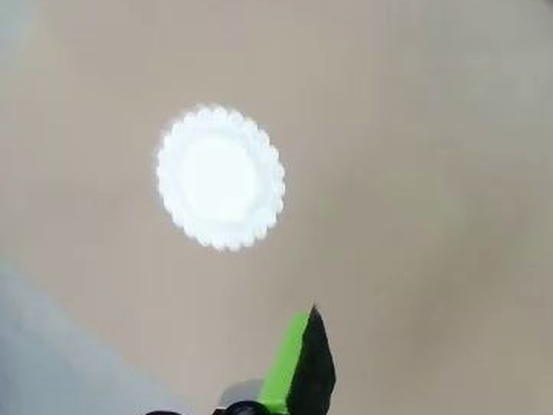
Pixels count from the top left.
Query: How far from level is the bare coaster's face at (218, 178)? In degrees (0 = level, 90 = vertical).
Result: 0 deg
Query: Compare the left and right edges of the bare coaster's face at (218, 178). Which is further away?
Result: The left edge
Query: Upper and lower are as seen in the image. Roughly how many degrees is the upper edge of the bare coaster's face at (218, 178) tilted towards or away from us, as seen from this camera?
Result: Towards us by 12 deg
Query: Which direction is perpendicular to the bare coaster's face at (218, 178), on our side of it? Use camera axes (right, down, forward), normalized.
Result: [-0.23, 0.24, -0.94]
